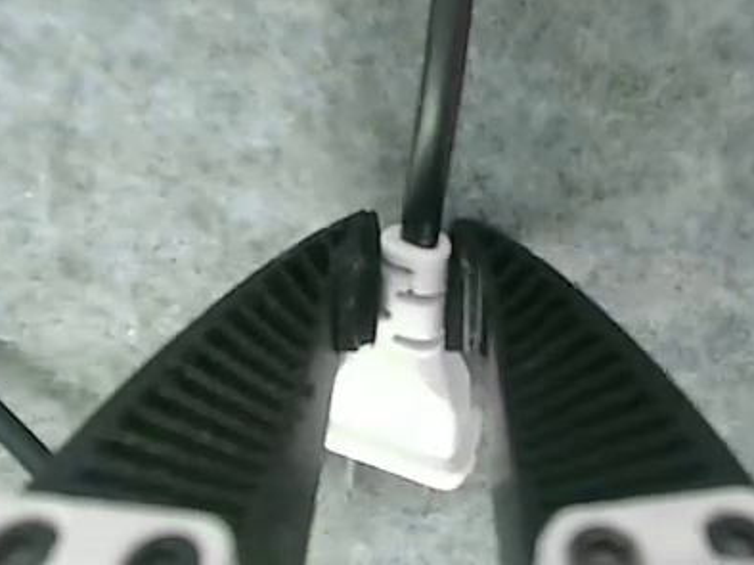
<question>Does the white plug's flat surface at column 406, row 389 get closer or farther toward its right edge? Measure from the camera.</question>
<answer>Closer</answer>
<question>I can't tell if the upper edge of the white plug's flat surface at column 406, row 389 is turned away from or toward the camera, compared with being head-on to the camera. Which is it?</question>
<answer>Toward the camera</answer>
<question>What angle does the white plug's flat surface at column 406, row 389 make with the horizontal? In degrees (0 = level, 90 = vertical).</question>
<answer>8°</answer>
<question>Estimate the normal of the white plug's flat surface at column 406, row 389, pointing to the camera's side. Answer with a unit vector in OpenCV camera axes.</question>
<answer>(-0.28, 0.52, -0.80)</answer>
